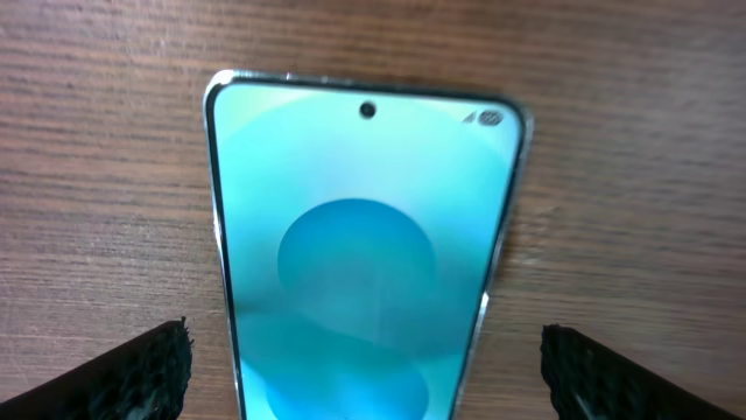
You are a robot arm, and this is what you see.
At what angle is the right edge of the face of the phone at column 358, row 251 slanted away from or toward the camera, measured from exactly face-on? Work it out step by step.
Normal (right, down, forward): [0.00, 0.44, -0.90]
Result: toward by 2 degrees
